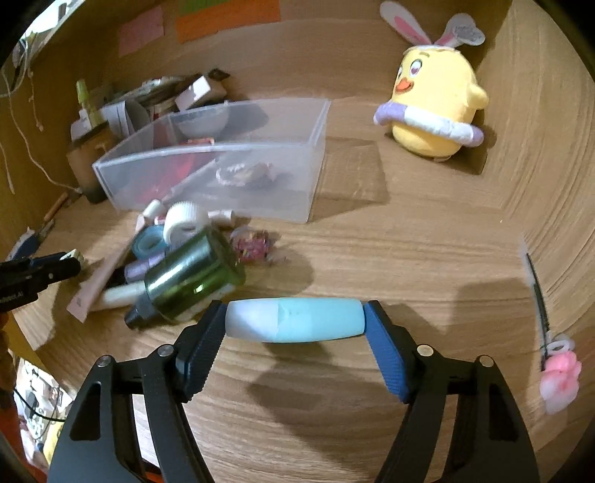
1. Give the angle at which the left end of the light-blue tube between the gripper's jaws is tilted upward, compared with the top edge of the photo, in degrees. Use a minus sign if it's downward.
-2
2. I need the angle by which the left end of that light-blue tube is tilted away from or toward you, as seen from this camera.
Toward by 4°.
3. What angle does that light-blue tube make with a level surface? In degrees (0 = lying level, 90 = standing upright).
6°.
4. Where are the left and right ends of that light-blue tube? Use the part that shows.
column 225, row 321 and column 364, row 316
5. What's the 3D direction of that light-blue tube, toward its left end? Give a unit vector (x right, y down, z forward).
x=-1.00, y=0.02, z=-0.09
